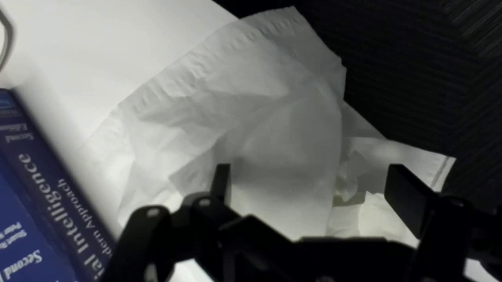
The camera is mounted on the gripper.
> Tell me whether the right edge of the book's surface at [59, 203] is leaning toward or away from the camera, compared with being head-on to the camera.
Away
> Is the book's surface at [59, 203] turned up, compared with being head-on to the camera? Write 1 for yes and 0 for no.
1
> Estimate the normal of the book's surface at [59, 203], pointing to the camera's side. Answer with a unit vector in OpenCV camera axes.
(0.86, -0.50, -0.13)
